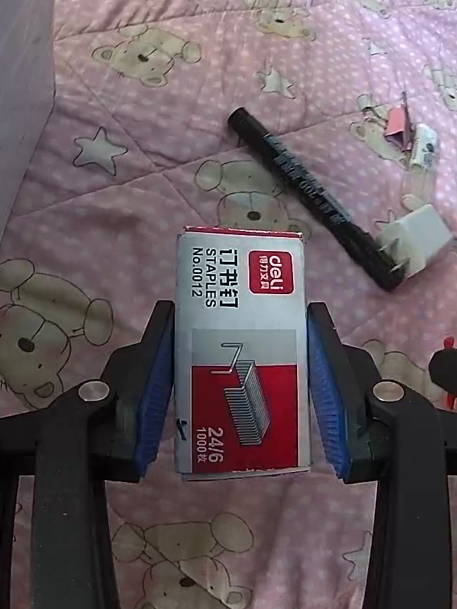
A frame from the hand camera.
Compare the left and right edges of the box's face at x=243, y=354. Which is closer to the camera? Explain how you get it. Normal (right, down, forward): [0.13, -0.18, -0.97]
Result: left
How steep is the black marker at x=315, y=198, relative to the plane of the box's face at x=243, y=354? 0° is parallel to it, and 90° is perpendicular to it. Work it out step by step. Ends: upper x=231, y=113; lower x=397, y=286
Axis, lower to upper (right, down, forward): [-0.67, -0.74, 0.00]
Other normal: [0.13, -0.18, -0.97]
Result: 2°
